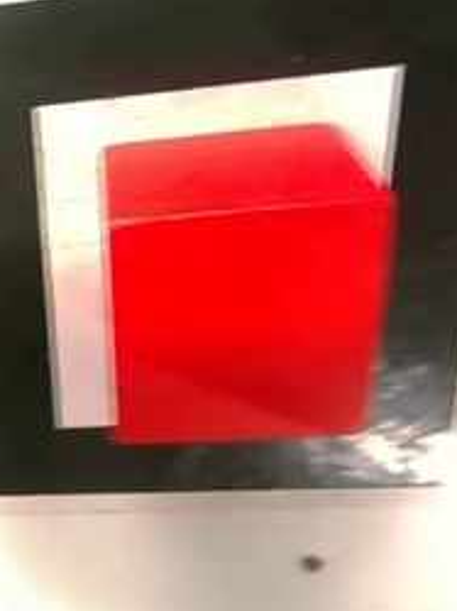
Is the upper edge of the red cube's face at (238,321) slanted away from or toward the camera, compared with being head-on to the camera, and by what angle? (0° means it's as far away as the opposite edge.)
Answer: toward by 29°
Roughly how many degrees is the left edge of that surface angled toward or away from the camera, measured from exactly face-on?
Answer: toward by 7°
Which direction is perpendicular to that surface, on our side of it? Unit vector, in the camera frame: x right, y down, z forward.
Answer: (0.10, 0.47, -0.88)
